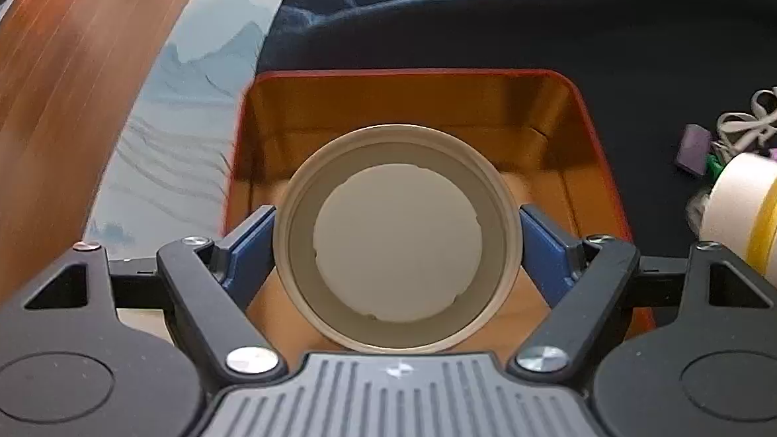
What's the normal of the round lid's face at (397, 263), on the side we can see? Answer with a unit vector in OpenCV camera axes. (-0.02, -0.12, -0.99)
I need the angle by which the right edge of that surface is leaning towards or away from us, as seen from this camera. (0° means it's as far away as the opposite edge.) 0 deg
